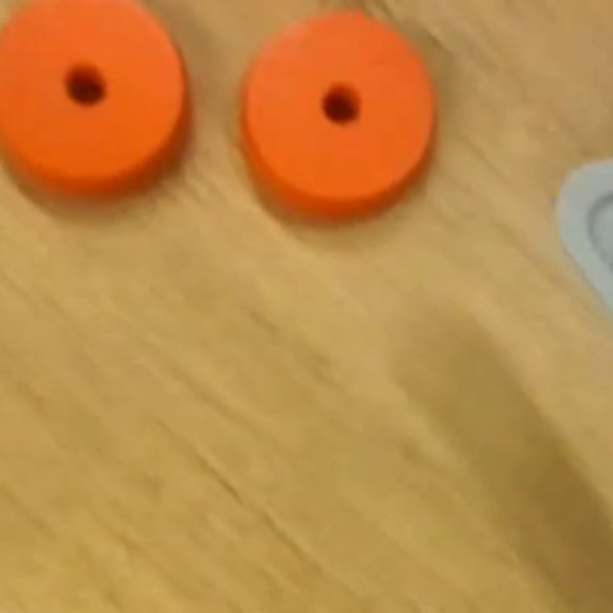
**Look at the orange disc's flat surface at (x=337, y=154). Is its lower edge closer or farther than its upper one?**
closer

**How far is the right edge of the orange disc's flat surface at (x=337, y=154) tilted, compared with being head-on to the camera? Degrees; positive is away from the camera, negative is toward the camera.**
4

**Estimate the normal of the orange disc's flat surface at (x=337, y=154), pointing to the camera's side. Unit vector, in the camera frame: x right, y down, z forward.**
x=0.05, y=-0.23, z=-0.97

